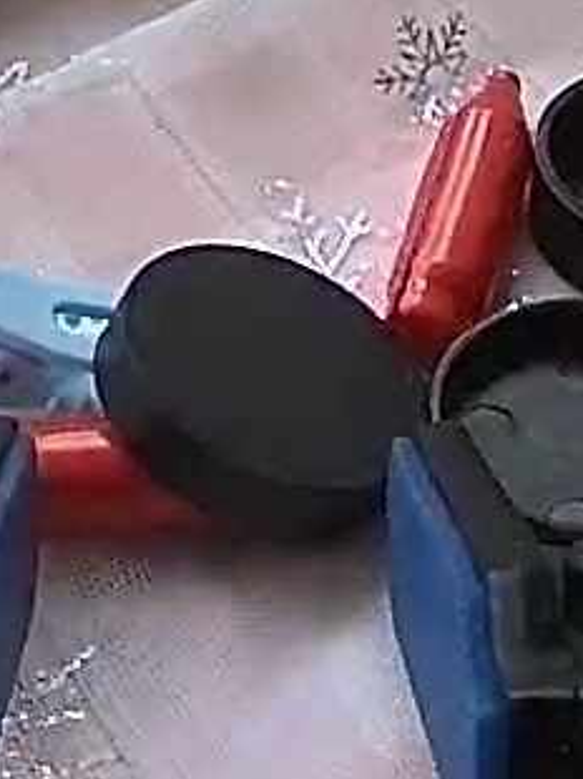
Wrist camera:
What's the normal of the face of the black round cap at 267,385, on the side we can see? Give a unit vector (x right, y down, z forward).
(0.29, -0.63, -0.72)
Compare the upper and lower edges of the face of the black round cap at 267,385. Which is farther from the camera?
Upper
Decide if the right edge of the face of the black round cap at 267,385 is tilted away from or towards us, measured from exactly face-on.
Away
